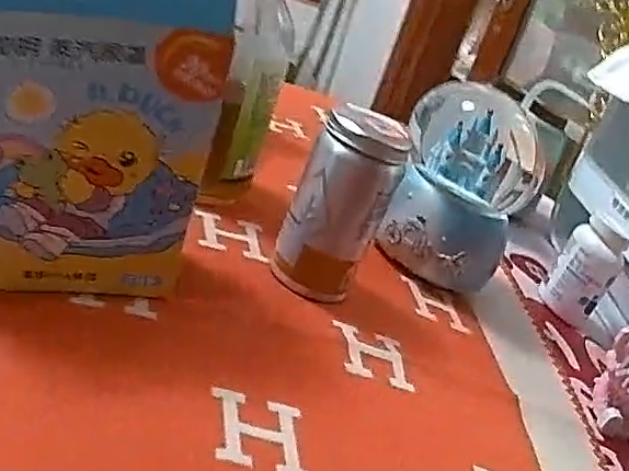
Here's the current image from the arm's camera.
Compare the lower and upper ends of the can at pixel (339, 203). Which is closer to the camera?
upper
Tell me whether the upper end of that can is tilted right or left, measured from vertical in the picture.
right
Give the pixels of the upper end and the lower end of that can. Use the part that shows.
(379, 112) and (297, 294)
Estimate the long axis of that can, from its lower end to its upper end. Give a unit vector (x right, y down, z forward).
x=0.40, y=-0.85, z=-0.35
